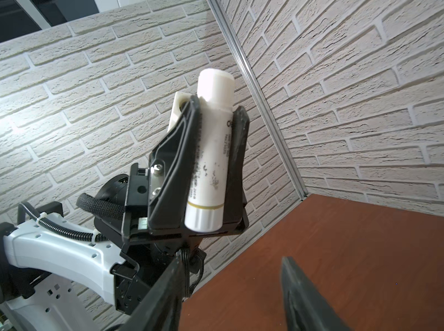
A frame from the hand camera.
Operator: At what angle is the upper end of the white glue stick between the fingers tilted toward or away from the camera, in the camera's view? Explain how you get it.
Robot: Ends: upper 218,69; lower 204,232
Axis, lower to upper (right, down, forward): x=0.10, y=-0.99, z=-0.11
Result: 4° toward
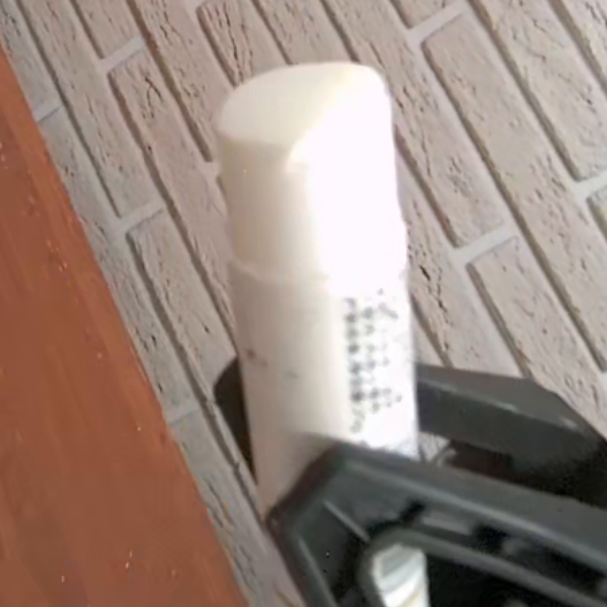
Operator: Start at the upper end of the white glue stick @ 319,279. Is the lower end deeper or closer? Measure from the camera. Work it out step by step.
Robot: Ends: lower 339,509; upper 299,64
Axis, upper to lower (right, down, forward): x=0.08, y=0.85, z=0.52
Result: Deeper
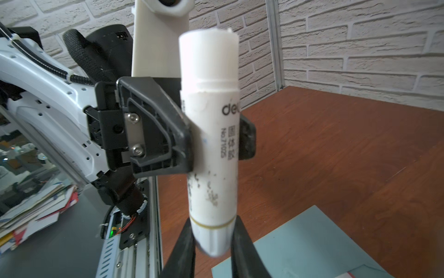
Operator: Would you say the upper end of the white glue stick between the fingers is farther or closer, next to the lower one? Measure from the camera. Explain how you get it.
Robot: Ends: upper 206,28; lower 218,256
Axis, lower to upper (right, down, forward): x=-0.04, y=-0.96, z=-0.28
Result: Closer
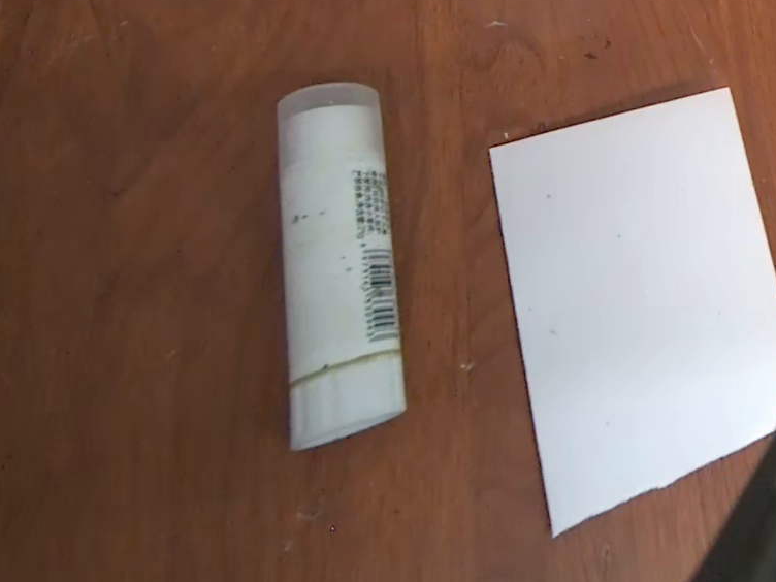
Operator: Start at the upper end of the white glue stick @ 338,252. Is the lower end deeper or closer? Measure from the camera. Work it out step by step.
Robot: Ends: lower 346,435; upper 332,83
Axis, upper to lower (right, down, forward): x=0.15, y=0.97, z=-0.20
Result: Closer
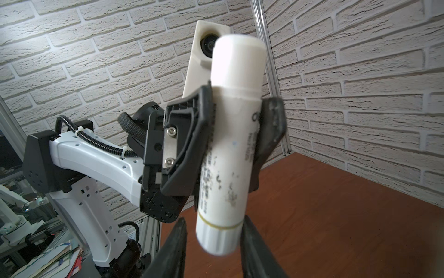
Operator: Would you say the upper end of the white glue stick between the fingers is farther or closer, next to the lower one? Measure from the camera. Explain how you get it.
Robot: Ends: upper 243,34; lower 216,255
Axis, lower to upper (right, down, forward): x=0.12, y=-0.97, z=-0.23
Result: Closer
